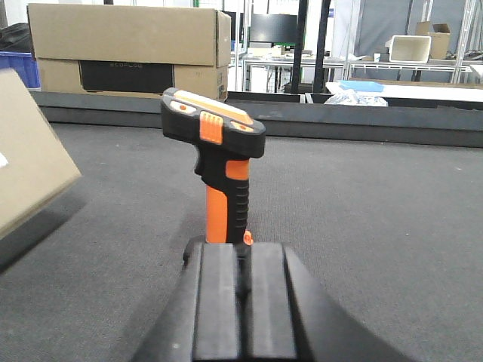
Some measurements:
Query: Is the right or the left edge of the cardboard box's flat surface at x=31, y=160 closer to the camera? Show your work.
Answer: Normal (right, down, forward): [0.95, -0.20, -0.23]
Result: left
